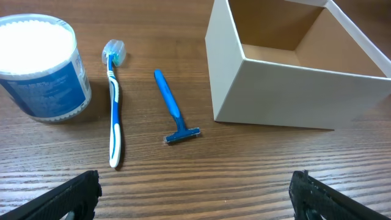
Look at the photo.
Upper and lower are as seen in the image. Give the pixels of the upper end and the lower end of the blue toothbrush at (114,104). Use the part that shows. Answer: (111,39) and (117,166)
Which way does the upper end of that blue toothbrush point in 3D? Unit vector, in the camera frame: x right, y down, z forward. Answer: x=-0.25, y=-0.82, z=0.52
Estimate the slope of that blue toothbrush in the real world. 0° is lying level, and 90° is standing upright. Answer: 2°
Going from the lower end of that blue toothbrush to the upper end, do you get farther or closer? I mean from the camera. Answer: farther
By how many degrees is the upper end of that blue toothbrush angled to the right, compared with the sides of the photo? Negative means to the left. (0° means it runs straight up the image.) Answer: -3
